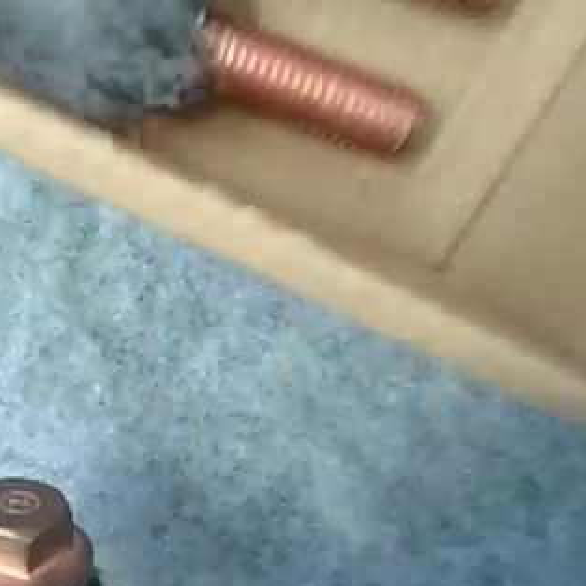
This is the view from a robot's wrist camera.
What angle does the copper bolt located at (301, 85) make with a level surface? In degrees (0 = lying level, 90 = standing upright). 4°
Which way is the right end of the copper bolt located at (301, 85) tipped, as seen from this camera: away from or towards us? away from us
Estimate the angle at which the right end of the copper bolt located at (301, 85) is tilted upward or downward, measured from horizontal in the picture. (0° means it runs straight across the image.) 22° downward
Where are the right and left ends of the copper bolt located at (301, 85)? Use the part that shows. (414, 130) and (192, 42)
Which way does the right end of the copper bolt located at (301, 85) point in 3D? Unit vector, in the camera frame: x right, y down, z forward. (0.88, 0.36, 0.31)
